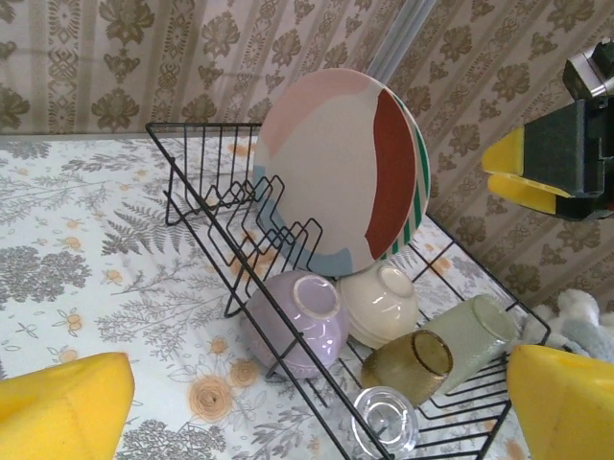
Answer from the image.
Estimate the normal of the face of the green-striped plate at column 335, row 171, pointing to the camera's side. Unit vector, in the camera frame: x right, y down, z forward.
[-0.64, 0.09, -0.77]
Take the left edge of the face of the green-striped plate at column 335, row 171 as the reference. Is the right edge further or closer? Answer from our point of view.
Closer
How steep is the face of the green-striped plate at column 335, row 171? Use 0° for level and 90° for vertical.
82°
